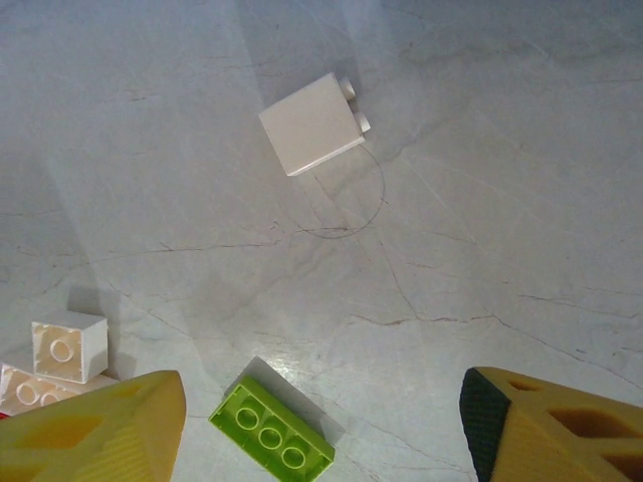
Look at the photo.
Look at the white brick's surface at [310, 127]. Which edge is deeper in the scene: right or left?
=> the left edge
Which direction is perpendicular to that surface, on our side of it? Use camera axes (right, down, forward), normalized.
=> [-0.16, 0.17, -0.97]
